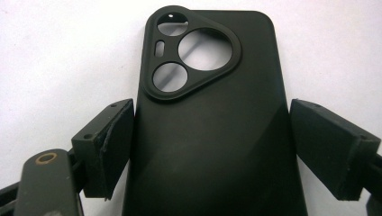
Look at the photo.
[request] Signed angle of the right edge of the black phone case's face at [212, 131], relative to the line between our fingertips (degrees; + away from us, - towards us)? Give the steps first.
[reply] Normal (right, down, forward): x=-0.02, y=-0.33, z=-0.94
Line between the fingertips: x=1.00, y=0.00, z=0.00
Result: -1
